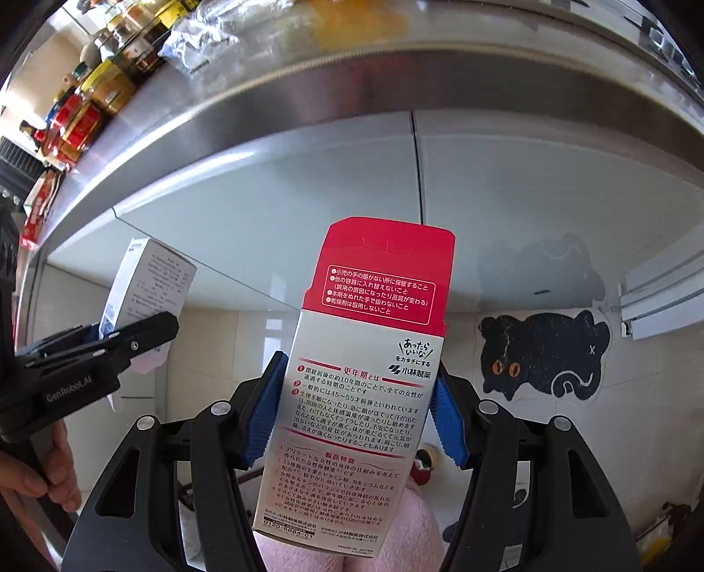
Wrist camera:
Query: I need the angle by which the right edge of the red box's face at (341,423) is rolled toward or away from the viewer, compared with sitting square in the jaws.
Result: Toward by 6°
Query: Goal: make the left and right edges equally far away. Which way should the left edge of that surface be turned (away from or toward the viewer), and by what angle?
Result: Turn it toward the viewer by 8°
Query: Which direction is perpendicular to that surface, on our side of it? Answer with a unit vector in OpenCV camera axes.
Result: [-0.09, -0.33, -0.94]
